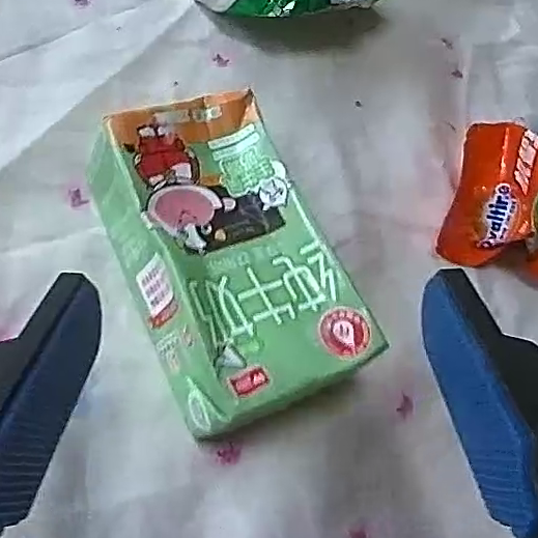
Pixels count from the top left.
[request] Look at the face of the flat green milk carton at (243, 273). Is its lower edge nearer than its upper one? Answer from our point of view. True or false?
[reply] true
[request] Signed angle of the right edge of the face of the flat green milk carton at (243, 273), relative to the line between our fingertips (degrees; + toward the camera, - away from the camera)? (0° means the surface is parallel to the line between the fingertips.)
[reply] -20
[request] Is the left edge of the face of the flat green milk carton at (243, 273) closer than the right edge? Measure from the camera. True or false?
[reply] true
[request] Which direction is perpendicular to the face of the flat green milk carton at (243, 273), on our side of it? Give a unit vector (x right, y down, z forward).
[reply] (0.37, -0.39, -0.85)
